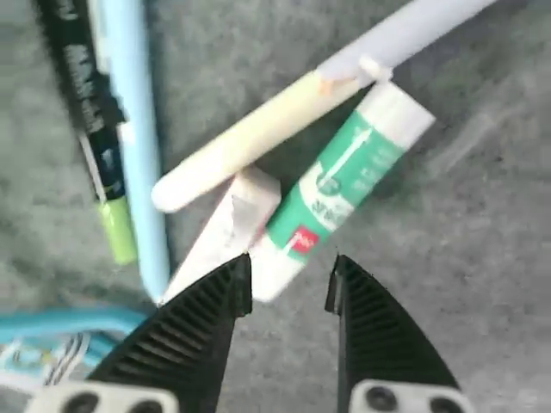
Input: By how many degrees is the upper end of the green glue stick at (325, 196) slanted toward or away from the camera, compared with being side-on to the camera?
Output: 21° toward.
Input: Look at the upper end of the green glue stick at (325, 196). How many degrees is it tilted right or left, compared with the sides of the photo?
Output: 38° right.
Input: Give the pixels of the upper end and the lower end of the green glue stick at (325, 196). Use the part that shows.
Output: (406, 93) and (249, 293)
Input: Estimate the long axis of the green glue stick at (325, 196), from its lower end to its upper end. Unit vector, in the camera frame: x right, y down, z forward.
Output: x=0.53, y=-0.74, z=-0.41
